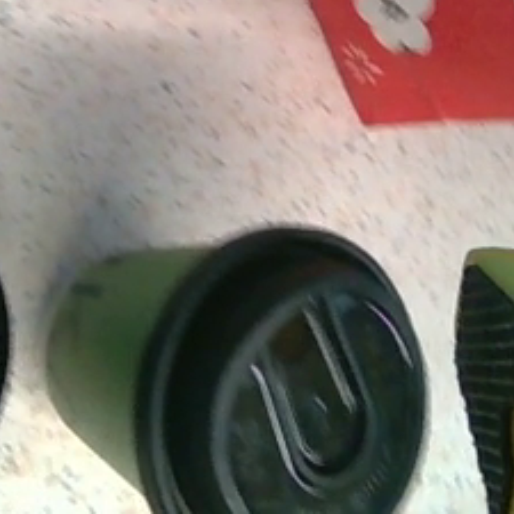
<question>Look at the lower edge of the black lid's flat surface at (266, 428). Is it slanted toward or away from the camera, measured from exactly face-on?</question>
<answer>away</answer>
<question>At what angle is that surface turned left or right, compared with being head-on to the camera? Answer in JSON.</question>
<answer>{"direction": "right", "degrees": 38}</answer>
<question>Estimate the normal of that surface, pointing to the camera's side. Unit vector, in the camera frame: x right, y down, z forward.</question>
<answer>[0.59, 0.09, -0.80]</answer>
